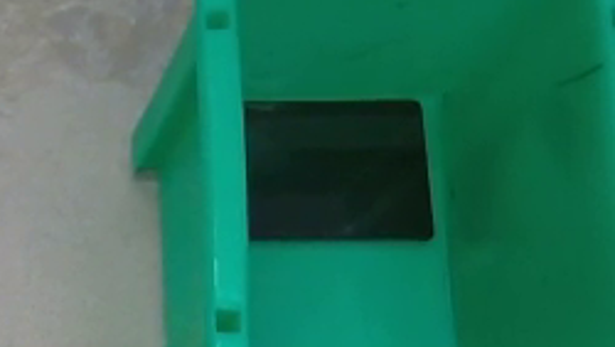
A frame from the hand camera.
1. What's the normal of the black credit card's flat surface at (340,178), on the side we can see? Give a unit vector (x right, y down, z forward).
[0.36, -0.43, -0.83]
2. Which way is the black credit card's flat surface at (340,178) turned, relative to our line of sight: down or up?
up
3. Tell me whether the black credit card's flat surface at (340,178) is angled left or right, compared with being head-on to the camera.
right
